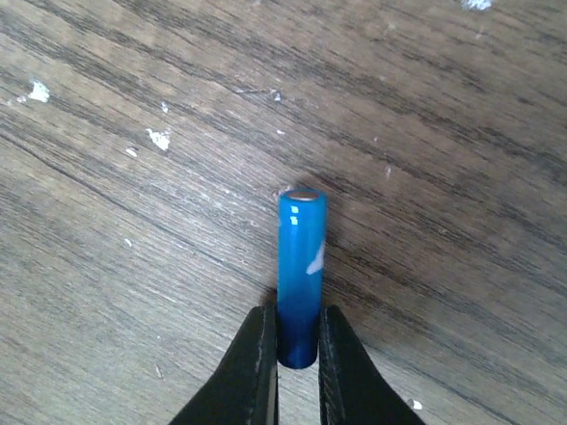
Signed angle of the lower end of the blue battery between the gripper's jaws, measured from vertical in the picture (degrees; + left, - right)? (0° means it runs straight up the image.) 2
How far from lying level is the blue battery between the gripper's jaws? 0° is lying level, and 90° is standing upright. 1°
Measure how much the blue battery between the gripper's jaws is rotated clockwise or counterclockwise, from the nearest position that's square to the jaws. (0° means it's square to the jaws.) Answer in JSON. {"direction": "clockwise", "degrees": 2}
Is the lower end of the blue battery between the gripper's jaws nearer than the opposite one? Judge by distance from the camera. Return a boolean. false
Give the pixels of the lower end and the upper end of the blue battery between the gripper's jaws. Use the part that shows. (296, 368) and (303, 188)
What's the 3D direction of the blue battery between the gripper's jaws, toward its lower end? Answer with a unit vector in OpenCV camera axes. (-0.02, 0.94, 0.34)
